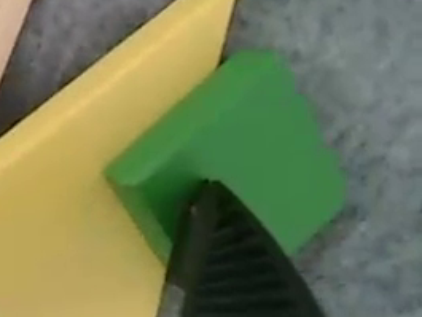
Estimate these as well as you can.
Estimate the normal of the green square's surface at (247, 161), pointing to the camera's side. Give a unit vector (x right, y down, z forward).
x=0.61, y=0.29, z=-0.73
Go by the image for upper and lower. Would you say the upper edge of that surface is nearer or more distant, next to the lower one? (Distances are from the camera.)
nearer
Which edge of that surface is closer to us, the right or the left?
the left edge
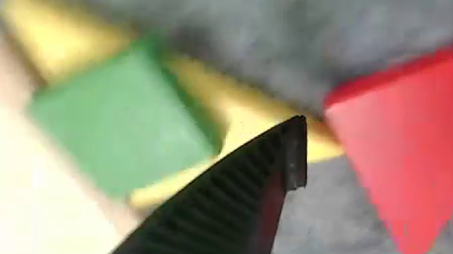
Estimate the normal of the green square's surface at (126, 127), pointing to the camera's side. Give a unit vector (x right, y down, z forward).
x=-0.24, y=0.59, z=-0.77
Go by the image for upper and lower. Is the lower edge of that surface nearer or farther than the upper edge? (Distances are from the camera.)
farther
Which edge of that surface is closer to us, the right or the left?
the right edge
